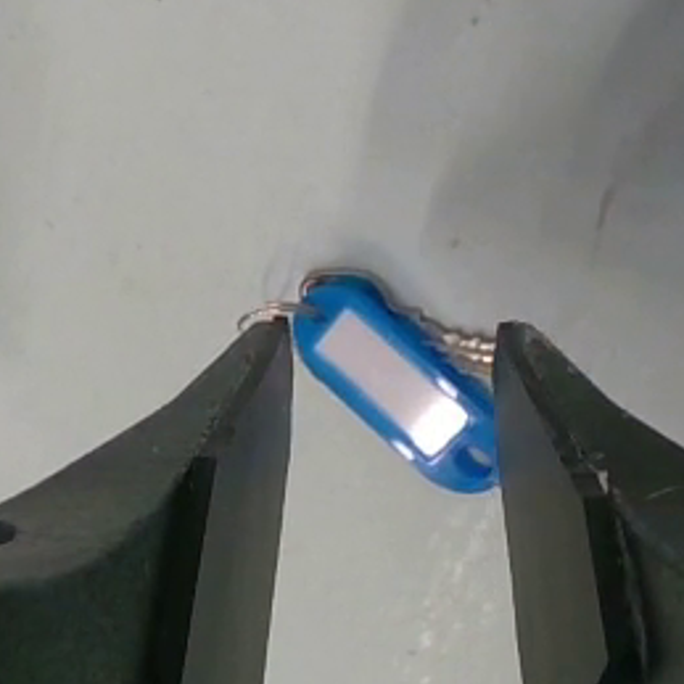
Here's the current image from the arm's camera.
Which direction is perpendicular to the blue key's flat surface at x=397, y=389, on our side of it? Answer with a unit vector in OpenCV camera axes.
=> [-0.49, 0.36, -0.80]
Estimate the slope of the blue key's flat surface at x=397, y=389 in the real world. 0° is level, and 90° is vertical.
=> 6 degrees.
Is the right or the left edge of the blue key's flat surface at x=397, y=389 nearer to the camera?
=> The right edge.
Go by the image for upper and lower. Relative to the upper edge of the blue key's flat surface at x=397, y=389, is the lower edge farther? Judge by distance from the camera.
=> Yes.
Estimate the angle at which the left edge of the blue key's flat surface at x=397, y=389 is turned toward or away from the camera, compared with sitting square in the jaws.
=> Away from the camera by 26 degrees.
